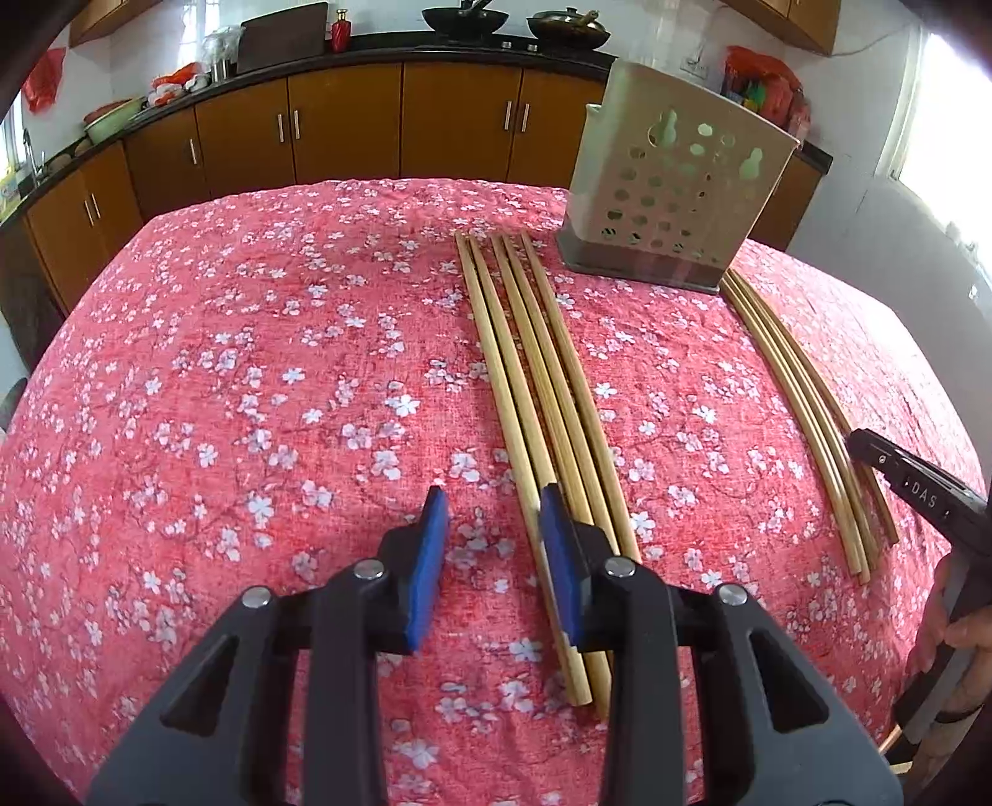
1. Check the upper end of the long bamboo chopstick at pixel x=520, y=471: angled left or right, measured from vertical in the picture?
left
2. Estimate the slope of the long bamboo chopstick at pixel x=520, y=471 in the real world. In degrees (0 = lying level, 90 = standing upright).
1 degree
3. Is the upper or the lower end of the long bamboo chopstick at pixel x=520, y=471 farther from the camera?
upper
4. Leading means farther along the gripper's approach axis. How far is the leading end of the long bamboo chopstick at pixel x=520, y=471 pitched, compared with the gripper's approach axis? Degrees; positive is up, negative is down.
40
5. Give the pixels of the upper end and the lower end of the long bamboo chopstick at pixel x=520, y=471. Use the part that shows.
x=461, y=233 and x=576, y=706
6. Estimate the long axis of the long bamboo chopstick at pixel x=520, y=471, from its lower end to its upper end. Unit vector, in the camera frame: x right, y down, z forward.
(-0.19, -0.81, 0.56)
